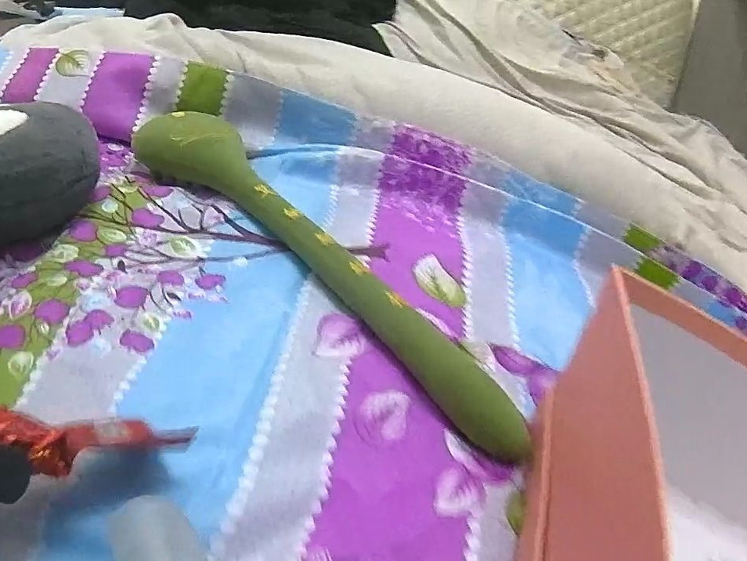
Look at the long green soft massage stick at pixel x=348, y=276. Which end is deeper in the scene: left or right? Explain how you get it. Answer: Ends: right x=521, y=464; left x=152, y=112
Axis, left to right (right, down, forward): [0.61, 0.57, -0.55]
Result: left
